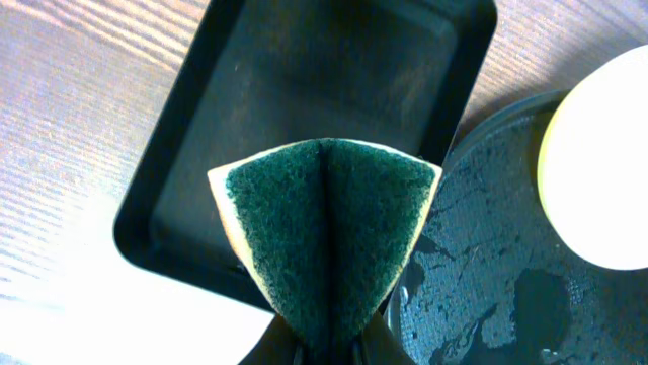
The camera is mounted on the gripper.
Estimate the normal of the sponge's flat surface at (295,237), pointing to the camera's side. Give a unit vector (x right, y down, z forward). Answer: x=0.28, y=-0.27, z=-0.92
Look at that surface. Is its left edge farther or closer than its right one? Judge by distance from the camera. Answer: closer
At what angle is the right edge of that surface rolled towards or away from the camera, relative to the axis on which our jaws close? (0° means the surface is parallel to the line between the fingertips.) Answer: 16° away
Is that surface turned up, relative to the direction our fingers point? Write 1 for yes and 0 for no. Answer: 1
